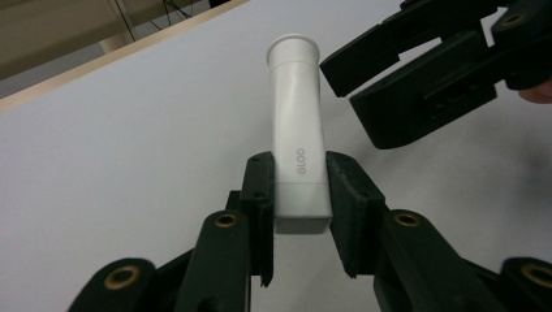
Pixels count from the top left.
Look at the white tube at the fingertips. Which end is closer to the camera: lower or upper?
The lower end.

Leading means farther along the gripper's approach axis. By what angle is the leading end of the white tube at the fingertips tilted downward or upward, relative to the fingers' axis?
Upward by 42°.

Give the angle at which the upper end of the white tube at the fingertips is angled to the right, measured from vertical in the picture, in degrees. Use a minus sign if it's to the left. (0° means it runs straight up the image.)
-3

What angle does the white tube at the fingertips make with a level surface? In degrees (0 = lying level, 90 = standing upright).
14°.

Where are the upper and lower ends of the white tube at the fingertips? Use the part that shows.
(292, 34) and (304, 233)

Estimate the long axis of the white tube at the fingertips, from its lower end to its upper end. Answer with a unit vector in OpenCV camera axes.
x=-0.01, y=-0.86, z=0.51

